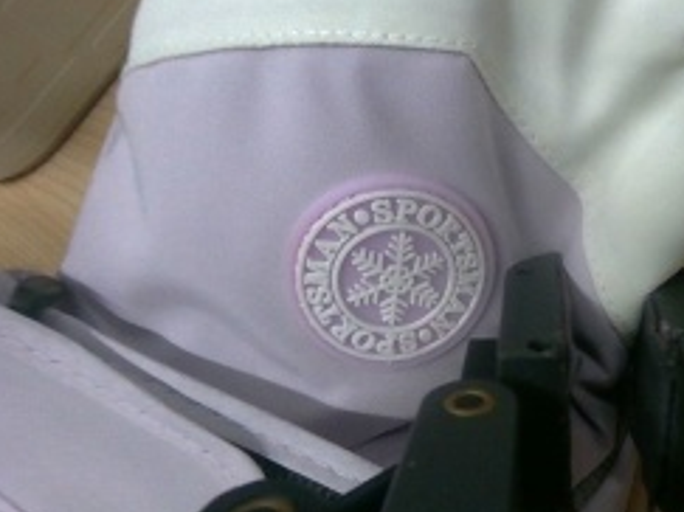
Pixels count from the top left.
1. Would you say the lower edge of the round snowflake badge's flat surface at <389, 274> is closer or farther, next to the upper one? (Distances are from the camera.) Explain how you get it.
Normal (right, down, forward): [-0.14, 0.33, -0.93]
Result: Farther
